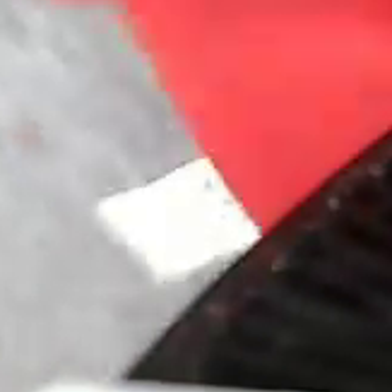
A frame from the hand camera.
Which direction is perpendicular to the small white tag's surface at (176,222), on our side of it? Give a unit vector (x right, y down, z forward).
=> (-0.31, 0.52, -0.80)
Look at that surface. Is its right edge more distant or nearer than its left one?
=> Nearer
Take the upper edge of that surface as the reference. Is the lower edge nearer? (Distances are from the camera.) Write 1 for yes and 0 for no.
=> 0
